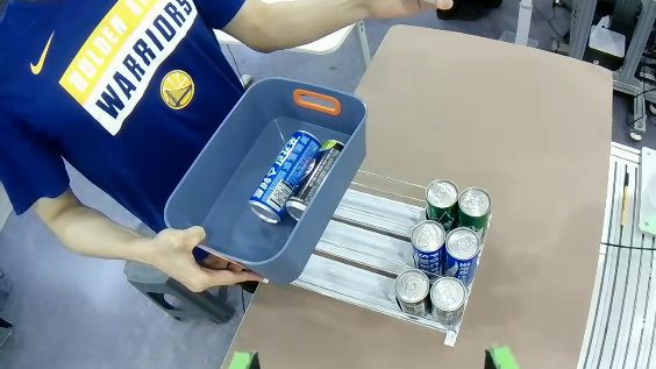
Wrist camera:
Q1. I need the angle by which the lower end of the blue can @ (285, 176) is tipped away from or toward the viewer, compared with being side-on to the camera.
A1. 22 degrees toward

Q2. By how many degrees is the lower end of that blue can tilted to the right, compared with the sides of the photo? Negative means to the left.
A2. -32

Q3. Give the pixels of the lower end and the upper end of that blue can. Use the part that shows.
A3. (259, 217) and (311, 135)

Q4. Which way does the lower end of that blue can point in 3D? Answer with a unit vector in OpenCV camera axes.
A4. (-0.46, 0.79, -0.40)

